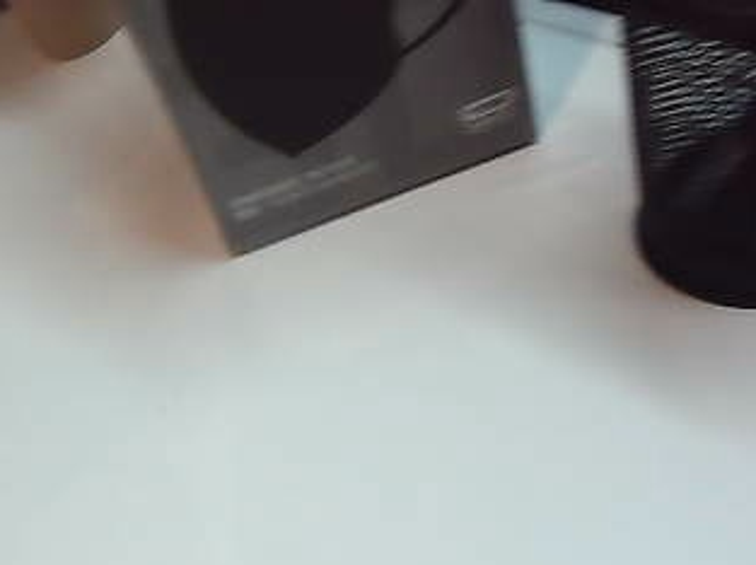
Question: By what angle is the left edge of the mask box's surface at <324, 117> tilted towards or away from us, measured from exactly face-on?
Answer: Towards us by 8°

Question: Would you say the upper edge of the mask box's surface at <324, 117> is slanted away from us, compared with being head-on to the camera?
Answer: No

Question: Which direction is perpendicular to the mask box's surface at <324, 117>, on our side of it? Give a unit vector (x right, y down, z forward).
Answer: x=0.15, y=0.63, z=-0.76

